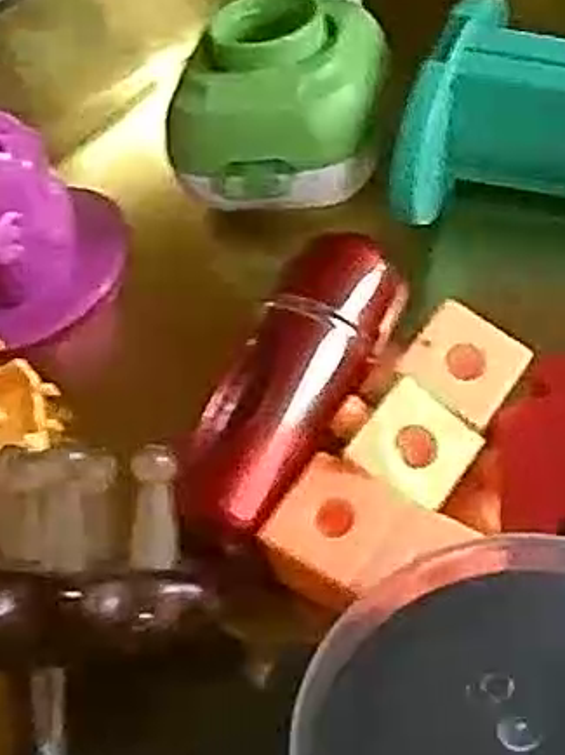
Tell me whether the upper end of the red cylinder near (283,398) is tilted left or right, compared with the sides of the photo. right
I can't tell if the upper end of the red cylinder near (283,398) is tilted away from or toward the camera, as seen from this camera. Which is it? away
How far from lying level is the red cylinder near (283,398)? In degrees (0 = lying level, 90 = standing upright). 1 degree
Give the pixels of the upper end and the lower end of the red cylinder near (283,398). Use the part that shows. (372,240) and (199,558)
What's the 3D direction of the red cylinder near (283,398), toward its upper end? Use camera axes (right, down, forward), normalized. x=0.44, y=-0.78, z=0.45
